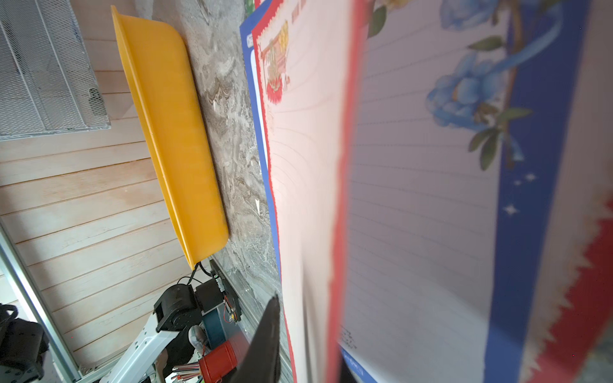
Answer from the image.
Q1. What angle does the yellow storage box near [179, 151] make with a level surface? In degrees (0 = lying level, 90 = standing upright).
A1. 2 degrees

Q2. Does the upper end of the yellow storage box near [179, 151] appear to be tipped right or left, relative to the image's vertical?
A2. left

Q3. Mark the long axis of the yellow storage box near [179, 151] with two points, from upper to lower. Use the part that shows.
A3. [144, 8] and [207, 262]

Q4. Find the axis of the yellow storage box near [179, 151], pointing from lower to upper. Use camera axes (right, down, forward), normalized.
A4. (-0.11, -0.95, -0.27)

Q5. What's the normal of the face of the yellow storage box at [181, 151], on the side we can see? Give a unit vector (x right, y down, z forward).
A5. (0.80, 0.09, -0.59)

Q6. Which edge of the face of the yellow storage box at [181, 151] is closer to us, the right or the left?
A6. the left edge

